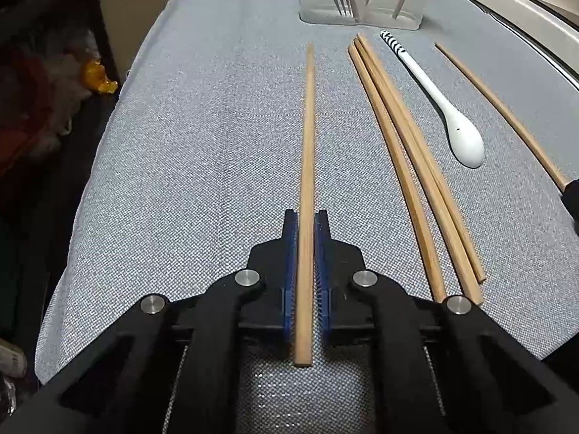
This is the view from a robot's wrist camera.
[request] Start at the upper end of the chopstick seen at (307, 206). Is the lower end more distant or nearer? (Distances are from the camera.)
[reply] Nearer
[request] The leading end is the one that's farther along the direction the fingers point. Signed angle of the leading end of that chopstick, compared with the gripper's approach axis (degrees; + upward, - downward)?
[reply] 26
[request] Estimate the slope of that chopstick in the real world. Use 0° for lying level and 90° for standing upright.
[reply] 2°
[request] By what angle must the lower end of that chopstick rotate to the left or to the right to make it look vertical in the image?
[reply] Turn it right by 2°
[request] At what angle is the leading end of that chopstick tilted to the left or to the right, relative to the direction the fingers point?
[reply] Right by 2°
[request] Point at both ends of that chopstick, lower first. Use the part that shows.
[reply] (302, 366) and (311, 43)
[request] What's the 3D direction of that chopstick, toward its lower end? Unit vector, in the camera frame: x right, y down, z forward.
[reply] (-0.06, 0.82, -0.57)
